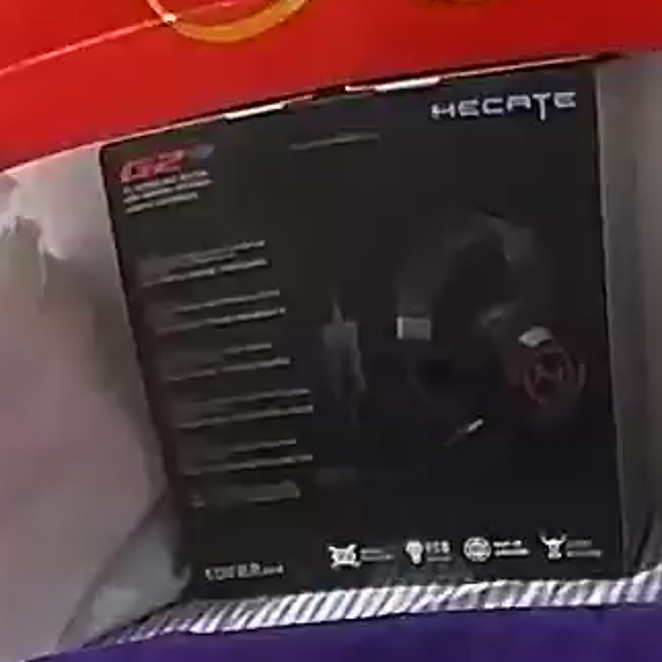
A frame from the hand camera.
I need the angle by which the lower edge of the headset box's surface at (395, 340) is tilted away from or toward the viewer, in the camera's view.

20 degrees away

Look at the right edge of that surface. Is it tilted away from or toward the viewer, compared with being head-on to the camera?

Toward

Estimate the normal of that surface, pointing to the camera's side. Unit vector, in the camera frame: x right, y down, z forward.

x=-0.31, y=0.32, z=-0.89

